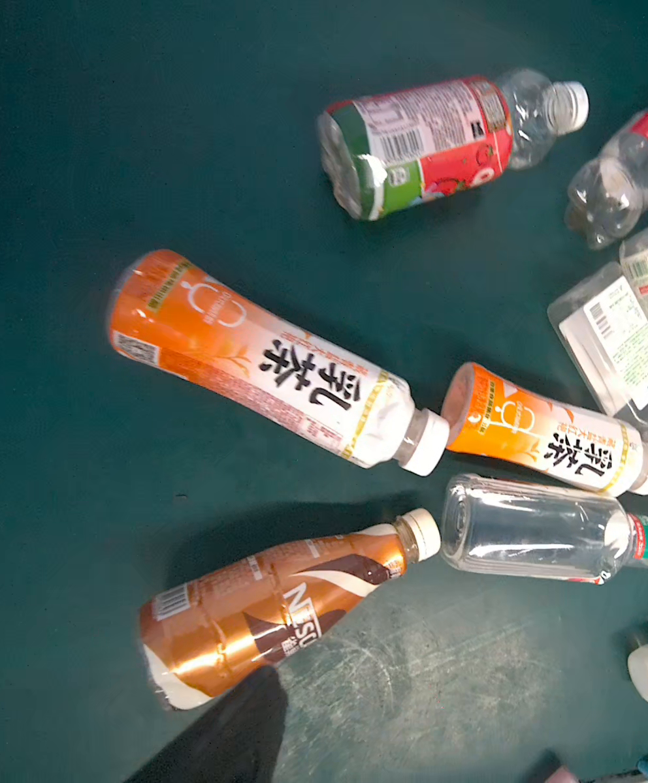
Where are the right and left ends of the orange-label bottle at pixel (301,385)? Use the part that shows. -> (439,458) and (115,287)
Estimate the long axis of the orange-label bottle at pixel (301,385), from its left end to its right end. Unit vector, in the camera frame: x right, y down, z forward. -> (0.88, 0.47, -0.02)
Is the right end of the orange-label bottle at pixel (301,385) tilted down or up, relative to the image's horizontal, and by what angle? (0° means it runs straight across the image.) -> 28 degrees down.
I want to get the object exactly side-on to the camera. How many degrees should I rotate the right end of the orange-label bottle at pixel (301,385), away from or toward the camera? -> Turn it 4 degrees away from the camera.
